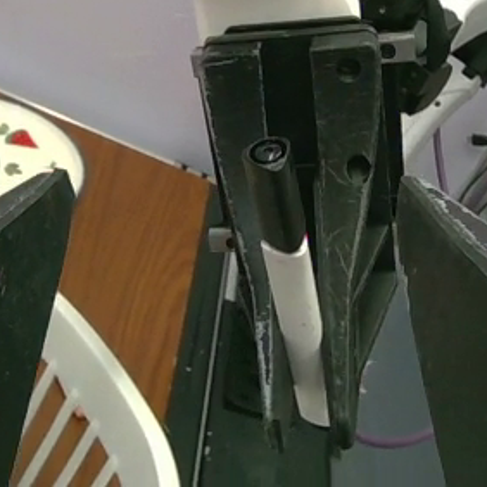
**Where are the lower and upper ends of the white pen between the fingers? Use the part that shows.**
x=318, y=427 and x=265, y=139

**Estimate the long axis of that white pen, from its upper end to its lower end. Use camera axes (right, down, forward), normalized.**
[0.16, 0.69, 0.70]

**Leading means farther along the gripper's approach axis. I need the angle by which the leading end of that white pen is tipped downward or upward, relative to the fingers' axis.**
upward by 74°

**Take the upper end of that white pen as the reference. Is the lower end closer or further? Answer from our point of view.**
further

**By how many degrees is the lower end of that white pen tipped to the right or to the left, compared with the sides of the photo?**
to the right by 10°

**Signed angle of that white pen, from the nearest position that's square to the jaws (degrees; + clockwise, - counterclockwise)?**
-9

